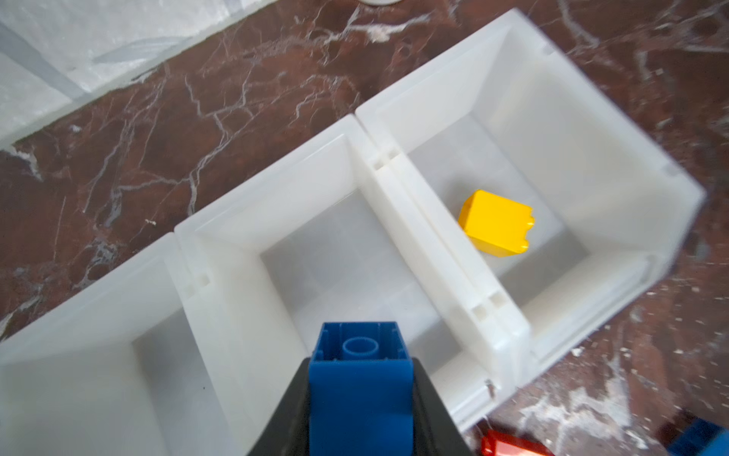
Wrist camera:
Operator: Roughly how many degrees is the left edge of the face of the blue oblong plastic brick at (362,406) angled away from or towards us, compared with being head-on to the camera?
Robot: 3 degrees towards
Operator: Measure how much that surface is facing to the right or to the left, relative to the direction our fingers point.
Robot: 3 degrees right
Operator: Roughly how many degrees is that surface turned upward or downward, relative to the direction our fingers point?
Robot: 31 degrees up
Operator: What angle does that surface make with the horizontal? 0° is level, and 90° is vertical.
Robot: 13 degrees
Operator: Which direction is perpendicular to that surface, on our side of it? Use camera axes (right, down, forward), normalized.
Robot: (0.06, -0.07, -1.00)
